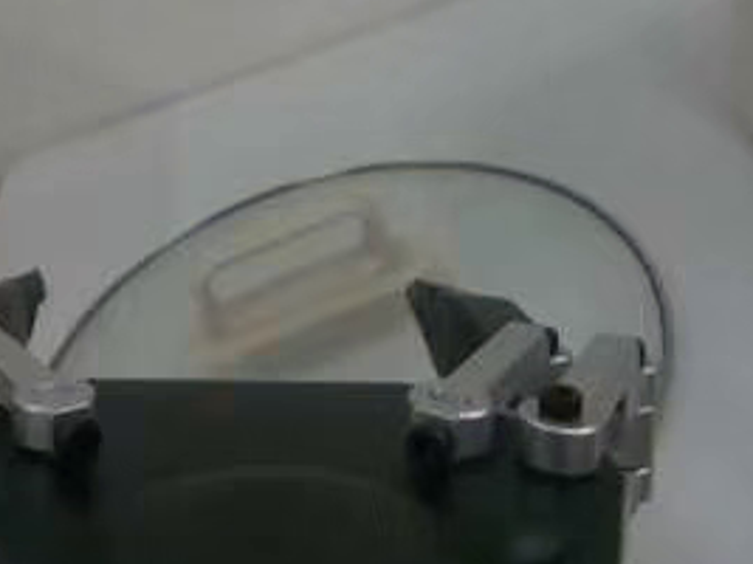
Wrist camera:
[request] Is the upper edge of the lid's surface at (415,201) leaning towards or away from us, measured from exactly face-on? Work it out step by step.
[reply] Normal (right, down, forward): x=-0.25, y=-0.76, z=-0.60
Result: Away from us
